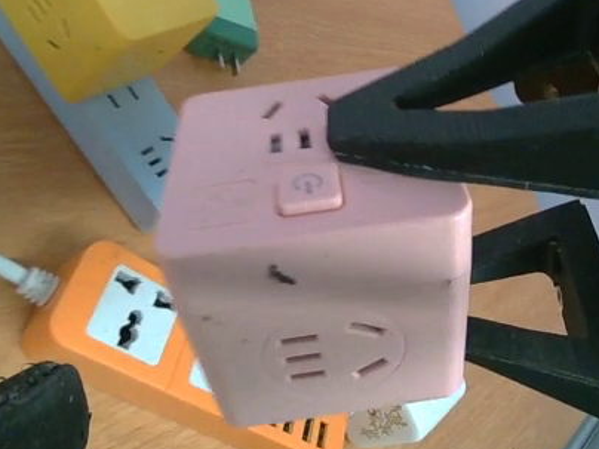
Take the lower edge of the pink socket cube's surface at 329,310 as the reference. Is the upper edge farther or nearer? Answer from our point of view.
nearer
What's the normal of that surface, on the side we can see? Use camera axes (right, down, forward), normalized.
x=0.04, y=0.61, z=-0.79
